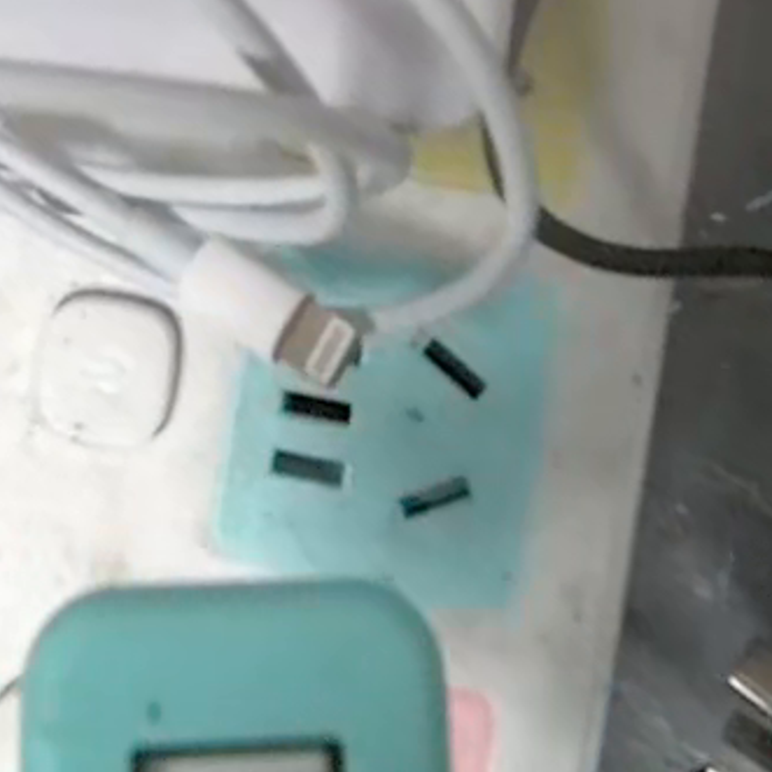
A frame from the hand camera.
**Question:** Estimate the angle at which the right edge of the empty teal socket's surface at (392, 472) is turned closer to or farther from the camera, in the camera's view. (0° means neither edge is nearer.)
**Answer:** Closer by 3 deg

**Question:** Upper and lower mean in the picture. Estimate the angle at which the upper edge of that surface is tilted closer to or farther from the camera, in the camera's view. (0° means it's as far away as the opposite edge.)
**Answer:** Closer by 12 deg

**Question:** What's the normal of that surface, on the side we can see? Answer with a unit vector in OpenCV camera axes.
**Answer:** x=-0.06, y=0.16, z=-0.98

